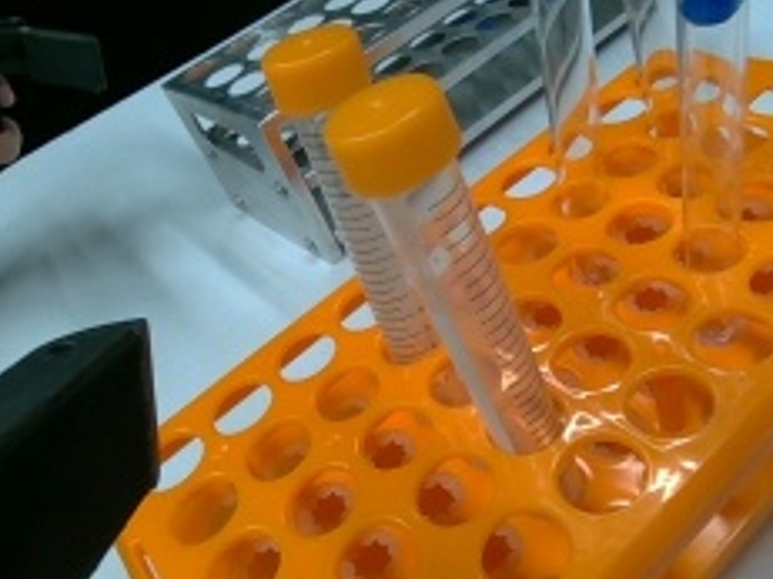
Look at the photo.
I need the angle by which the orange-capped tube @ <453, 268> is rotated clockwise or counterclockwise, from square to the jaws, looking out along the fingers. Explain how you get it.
Ends: lower <534, 450>; upper <370, 85>
Axis, upper to lower (right, down, forward): (0.38, 0.71, 0.59)
Fingers: (0.05, -0.31, 0.95)
Result: Counterclockwise by 22°
